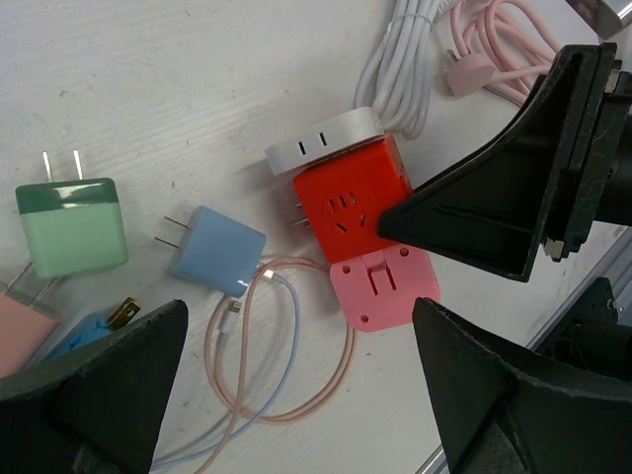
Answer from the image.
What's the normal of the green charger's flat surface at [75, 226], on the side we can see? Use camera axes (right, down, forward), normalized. (0.52, 0.04, -0.85)
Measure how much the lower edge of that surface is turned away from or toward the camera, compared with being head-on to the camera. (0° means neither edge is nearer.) 1° away
